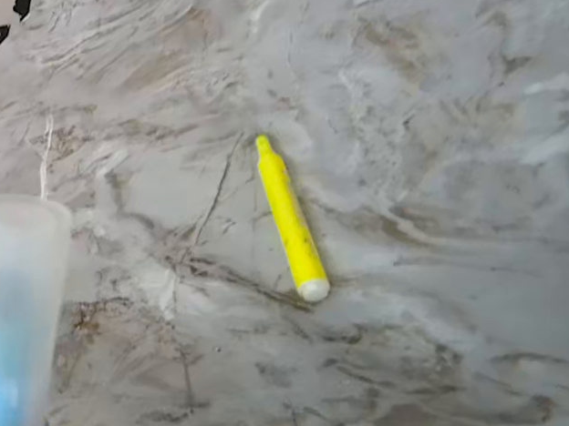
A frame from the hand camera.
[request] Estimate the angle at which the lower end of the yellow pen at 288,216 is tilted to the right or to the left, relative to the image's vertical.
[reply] To the right by 19 degrees
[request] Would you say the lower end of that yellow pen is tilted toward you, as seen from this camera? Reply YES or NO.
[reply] YES
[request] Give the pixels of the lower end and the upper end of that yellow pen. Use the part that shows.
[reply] 317,301 and 260,134
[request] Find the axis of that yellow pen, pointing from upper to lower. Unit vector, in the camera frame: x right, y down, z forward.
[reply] (0.24, 0.75, -0.61)
